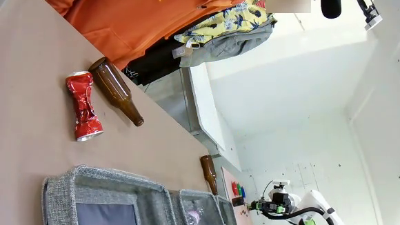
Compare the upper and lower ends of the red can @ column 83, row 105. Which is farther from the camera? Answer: The upper end.
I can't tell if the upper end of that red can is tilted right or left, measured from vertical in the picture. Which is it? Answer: Left.
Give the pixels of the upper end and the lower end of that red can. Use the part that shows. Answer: column 78, row 71 and column 90, row 139
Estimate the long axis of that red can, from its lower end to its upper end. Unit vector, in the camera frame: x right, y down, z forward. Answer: [-0.29, -0.93, 0.22]
